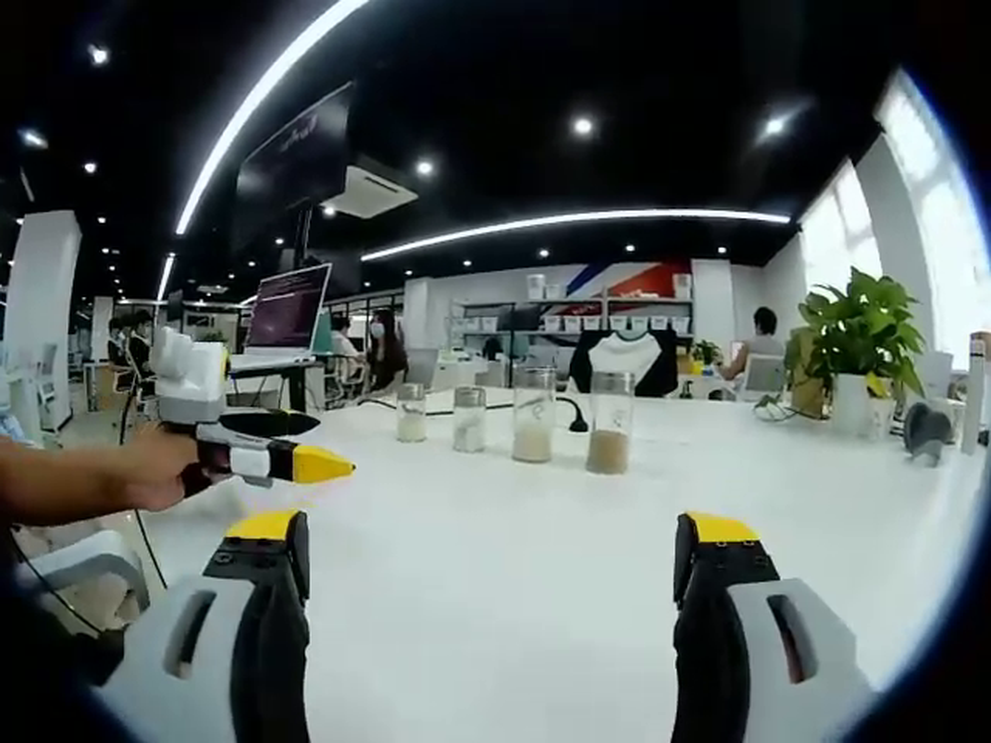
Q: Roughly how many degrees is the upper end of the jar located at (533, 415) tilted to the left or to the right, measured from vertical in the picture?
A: 1° right
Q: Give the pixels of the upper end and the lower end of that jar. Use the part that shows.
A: (534, 368) and (532, 462)
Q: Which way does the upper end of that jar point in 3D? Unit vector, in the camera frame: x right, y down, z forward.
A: [0.00, -1.00, -0.04]
